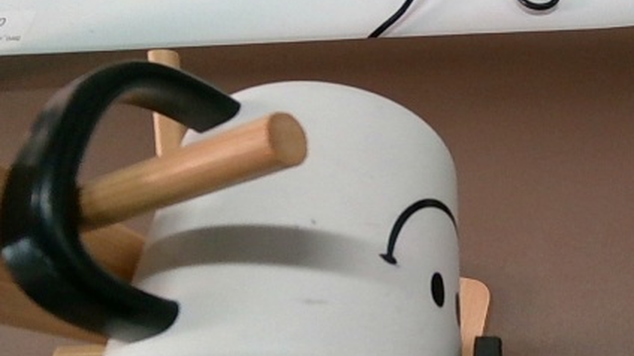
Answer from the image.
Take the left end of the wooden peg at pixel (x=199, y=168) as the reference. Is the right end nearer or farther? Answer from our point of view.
nearer

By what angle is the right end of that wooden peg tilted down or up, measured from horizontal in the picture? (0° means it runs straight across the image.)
20° up

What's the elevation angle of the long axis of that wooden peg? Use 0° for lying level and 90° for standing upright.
21°

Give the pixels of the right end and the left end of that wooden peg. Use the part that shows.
(x=305, y=130) and (x=77, y=213)

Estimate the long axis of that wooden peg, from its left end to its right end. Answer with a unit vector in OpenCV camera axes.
[0.76, -0.25, -0.60]

